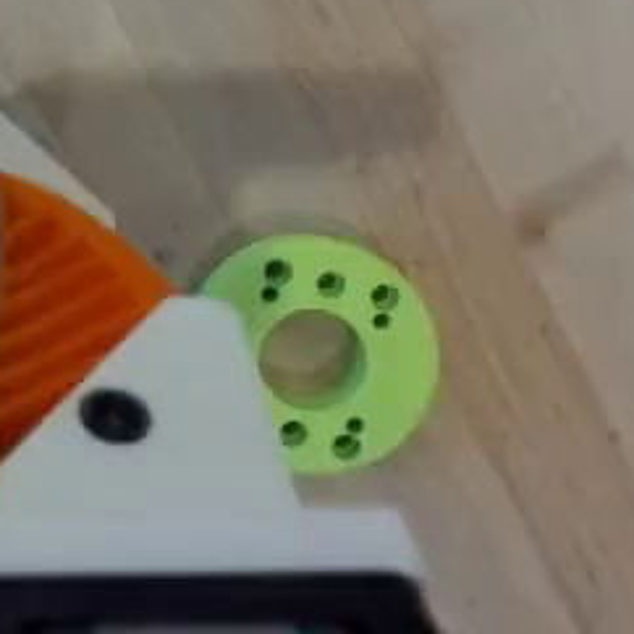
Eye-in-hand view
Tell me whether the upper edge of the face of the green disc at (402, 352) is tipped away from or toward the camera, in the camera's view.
toward the camera
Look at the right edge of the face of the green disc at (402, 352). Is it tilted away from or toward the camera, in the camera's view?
away from the camera
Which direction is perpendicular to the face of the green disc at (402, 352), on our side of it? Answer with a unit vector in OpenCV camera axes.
[0.21, 0.21, -0.96]
